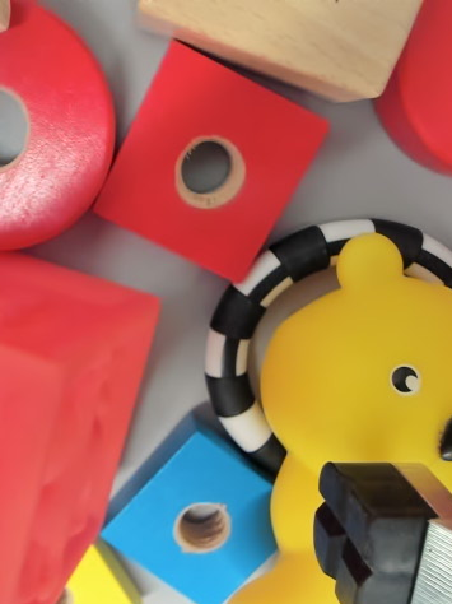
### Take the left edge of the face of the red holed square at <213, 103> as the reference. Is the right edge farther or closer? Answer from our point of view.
Farther.

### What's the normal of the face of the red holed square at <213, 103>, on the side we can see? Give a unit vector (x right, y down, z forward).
x=0.17, y=0.28, z=-0.94

